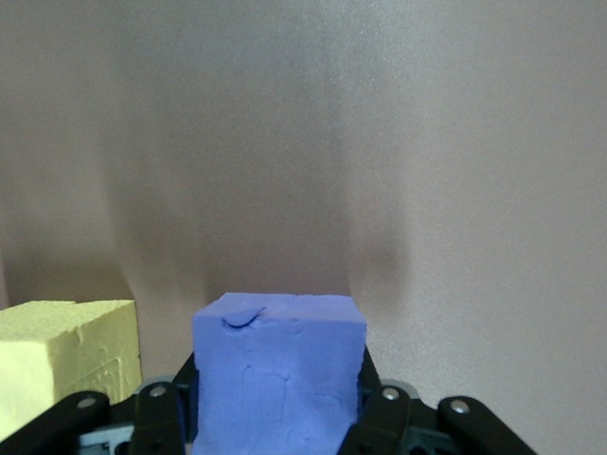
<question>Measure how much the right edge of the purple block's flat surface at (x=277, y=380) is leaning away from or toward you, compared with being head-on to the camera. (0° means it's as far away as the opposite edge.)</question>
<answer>toward by 4 degrees</answer>
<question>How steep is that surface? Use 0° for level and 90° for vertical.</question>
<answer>8 degrees</answer>
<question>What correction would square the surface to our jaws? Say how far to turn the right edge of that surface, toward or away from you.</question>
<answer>turn it toward me by 1 degree</answer>
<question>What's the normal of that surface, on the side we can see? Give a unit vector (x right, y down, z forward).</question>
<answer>(0.01, -0.04, -1.00)</answer>
